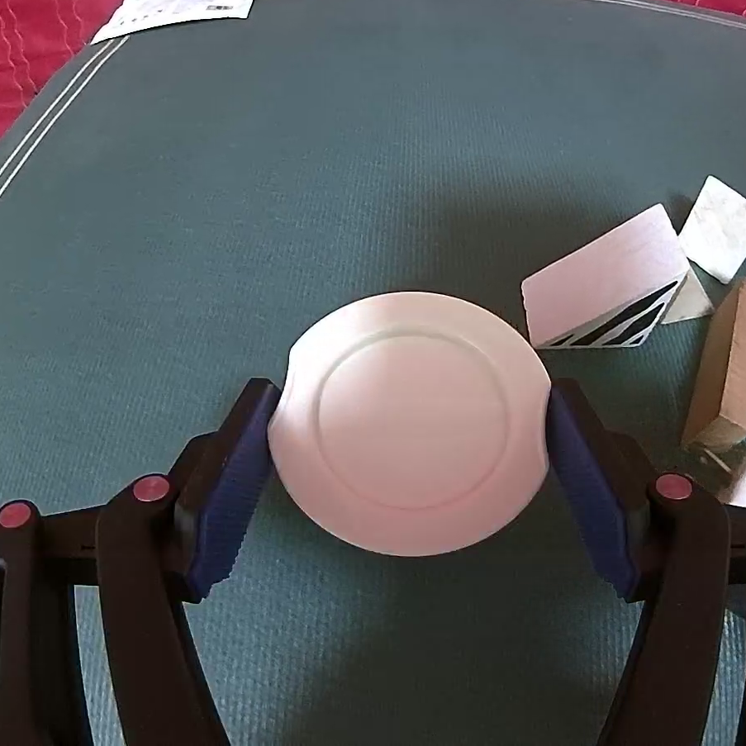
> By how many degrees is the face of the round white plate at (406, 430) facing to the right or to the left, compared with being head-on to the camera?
0°
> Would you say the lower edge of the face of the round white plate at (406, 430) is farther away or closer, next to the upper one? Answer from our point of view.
closer
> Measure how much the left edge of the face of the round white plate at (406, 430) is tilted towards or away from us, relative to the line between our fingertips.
towards by 1°
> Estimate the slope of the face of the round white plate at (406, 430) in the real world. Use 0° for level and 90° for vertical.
5°
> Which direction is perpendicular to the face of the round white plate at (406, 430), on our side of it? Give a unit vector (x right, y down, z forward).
x=-0.05, y=-0.41, z=-0.91
